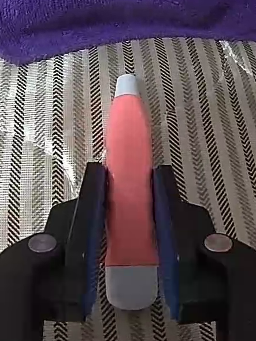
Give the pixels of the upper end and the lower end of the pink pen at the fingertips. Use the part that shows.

(127, 74) and (130, 309)

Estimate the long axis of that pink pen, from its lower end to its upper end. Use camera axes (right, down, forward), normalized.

x=-0.01, y=-0.94, z=0.33

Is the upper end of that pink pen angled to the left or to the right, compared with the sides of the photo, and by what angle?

Left by 1°.

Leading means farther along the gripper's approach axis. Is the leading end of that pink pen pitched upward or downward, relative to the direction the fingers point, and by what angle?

Up by 42°.

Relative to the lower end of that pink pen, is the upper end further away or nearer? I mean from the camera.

Further away.

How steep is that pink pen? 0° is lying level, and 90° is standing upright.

3°.

